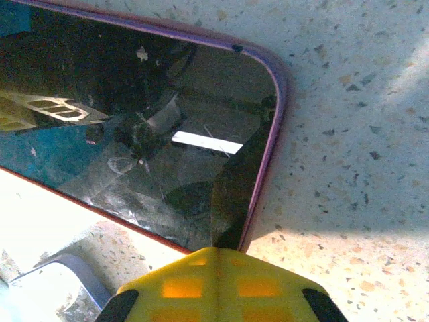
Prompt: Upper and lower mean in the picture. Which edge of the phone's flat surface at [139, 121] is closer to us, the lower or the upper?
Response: the upper edge

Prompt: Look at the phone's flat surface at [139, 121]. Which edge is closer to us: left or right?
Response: the right edge

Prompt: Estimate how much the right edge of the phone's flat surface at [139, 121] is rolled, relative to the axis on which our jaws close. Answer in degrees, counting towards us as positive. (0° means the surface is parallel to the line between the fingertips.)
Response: 20

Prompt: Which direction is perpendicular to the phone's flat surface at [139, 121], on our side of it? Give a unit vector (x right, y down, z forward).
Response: (-0.34, 0.35, -0.87)

